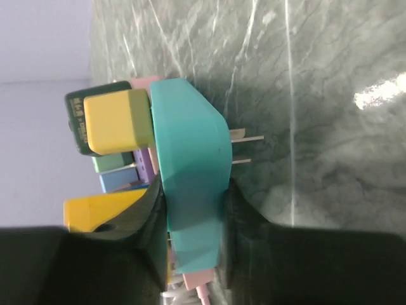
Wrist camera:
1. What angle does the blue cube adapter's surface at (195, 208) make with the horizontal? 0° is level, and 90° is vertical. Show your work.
Normal (right, down, forward): x=0.14, y=0.63, z=-0.77
Up: x=-0.86, y=0.22, z=-0.47
Result: 68 degrees
